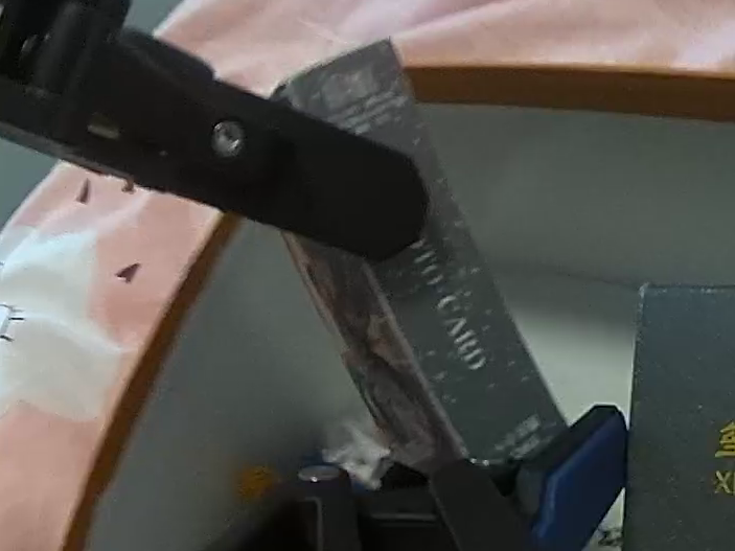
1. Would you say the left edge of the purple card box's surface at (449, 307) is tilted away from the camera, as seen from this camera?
no
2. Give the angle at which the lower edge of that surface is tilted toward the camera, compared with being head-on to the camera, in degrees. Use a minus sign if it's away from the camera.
-3
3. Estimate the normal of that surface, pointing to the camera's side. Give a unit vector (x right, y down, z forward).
[0.20, 0.02, -0.98]
